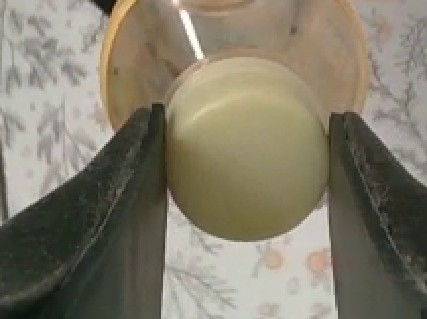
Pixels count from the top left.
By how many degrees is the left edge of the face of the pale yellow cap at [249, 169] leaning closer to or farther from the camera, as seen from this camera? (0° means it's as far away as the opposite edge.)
3 degrees closer to the camera

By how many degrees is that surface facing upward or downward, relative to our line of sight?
24 degrees downward

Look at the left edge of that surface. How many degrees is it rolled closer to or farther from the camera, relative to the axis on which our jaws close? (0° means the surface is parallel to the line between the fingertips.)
4 degrees closer to the camera

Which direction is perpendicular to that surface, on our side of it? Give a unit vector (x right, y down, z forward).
[0.00, 0.40, -0.92]

